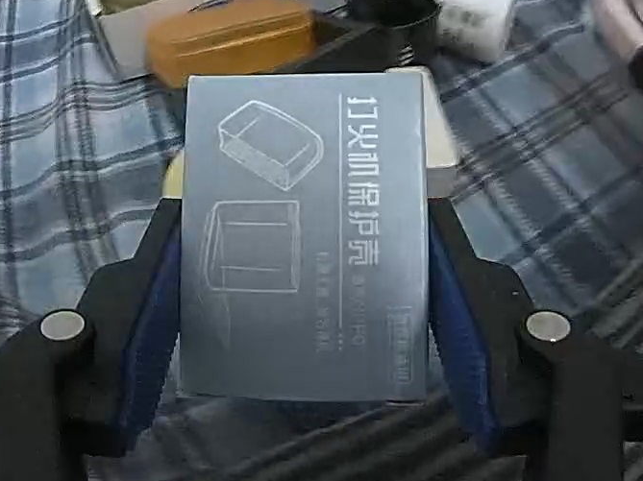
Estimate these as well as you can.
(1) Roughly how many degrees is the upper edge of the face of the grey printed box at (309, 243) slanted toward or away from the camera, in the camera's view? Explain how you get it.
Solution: Normal (right, down, forward): [-0.09, -0.05, -0.99]
Result: away from the camera by 3 deg
